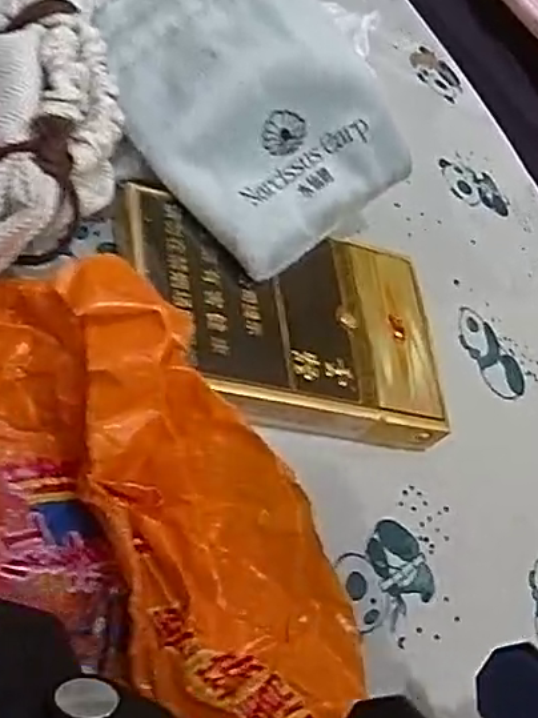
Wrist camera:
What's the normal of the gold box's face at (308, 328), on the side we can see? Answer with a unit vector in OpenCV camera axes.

(0.51, -0.47, -0.72)

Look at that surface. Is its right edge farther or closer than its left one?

Farther

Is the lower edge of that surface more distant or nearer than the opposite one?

Nearer

